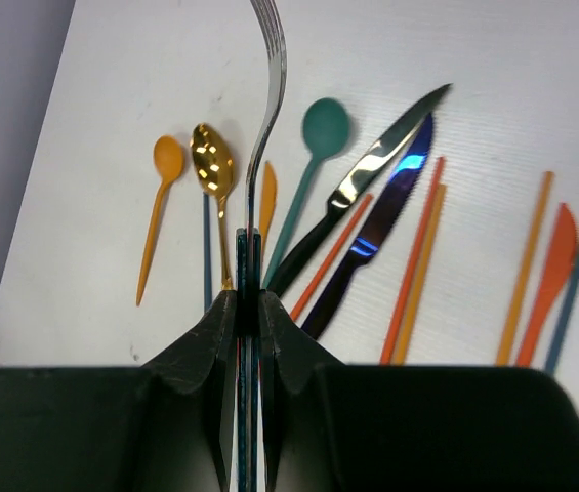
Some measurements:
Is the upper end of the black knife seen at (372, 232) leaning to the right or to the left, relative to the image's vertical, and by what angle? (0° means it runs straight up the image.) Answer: 32 degrees to the right
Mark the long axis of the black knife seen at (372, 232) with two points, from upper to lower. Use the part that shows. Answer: (441, 119) and (308, 335)
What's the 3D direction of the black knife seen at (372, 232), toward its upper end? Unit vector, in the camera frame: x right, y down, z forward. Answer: x=0.49, y=-0.86, z=-0.17
